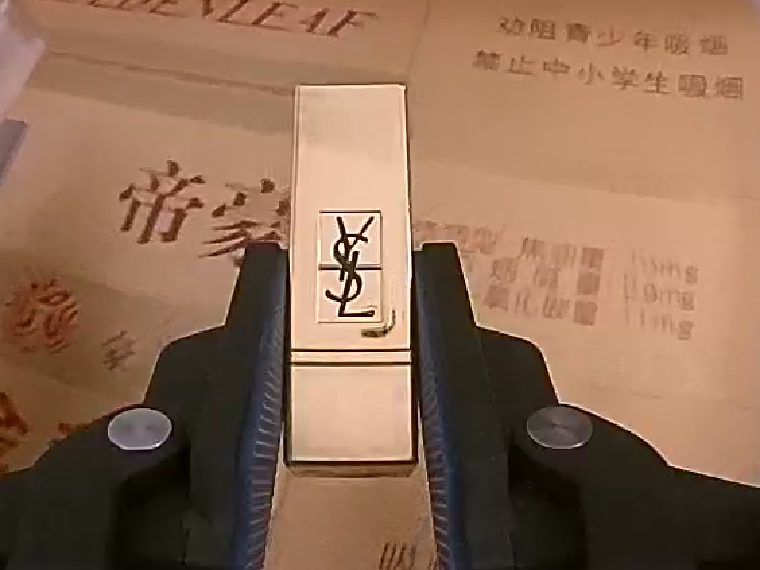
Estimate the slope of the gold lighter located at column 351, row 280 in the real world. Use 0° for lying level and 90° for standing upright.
7°
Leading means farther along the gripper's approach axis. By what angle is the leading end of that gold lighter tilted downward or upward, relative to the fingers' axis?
Up by 42°
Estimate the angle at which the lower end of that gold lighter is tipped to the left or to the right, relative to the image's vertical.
Left by 2°
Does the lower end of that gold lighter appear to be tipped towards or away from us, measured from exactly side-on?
Towards
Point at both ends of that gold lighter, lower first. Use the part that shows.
column 345, row 473 and column 356, row 85
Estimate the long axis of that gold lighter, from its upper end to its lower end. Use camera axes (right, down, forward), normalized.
x=-0.01, y=0.95, z=-0.30
